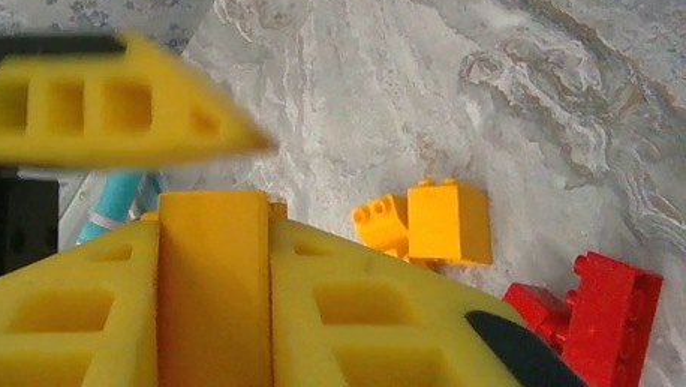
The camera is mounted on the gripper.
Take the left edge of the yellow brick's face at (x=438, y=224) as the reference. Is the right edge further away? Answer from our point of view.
no

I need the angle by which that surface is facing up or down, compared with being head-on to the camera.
8 deg up

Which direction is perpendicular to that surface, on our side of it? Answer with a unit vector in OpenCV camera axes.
[-0.62, -0.16, -0.77]

